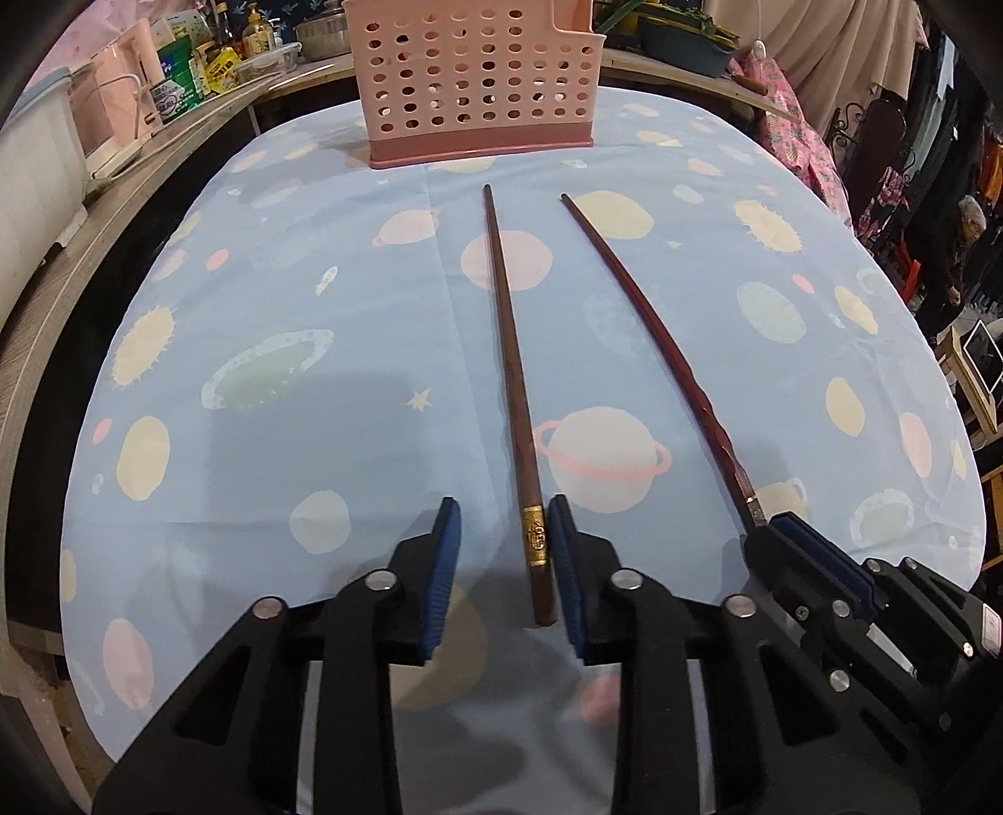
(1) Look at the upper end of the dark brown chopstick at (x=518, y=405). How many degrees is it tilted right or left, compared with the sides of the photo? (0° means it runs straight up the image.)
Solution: 8° left
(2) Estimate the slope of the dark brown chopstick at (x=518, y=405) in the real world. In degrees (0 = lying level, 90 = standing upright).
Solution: 0°
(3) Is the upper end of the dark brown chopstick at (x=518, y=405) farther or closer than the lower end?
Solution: farther
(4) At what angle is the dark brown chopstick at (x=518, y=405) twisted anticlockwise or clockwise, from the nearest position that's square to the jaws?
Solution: 8° anticlockwise
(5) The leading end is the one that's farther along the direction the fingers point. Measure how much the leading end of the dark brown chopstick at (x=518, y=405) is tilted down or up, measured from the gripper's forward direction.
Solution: 46° up
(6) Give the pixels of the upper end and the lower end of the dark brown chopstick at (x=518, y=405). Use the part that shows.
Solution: (x=486, y=185) and (x=545, y=626)
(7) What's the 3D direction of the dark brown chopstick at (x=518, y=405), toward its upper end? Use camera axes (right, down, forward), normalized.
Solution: x=-0.10, y=-0.88, z=0.47
